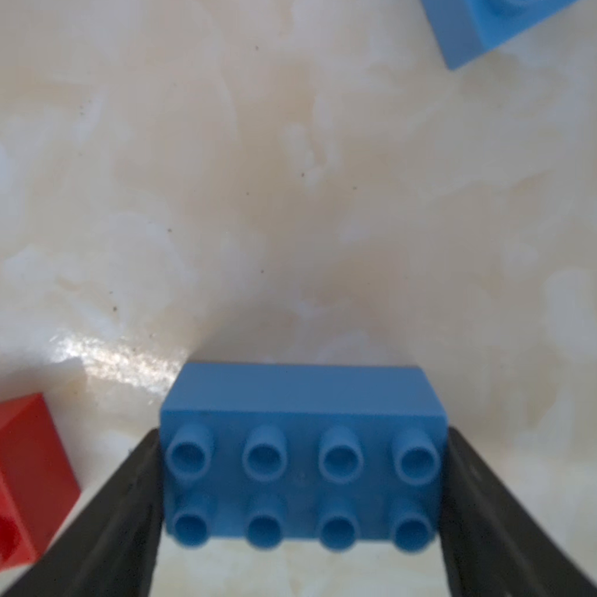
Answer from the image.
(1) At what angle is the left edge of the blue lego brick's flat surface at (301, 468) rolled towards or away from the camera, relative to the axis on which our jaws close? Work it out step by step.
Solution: Normal (right, down, forward): (-0.02, 0.24, -0.97)
Line between the fingertips: (1.00, 0.01, -0.01)
Result: 0°.
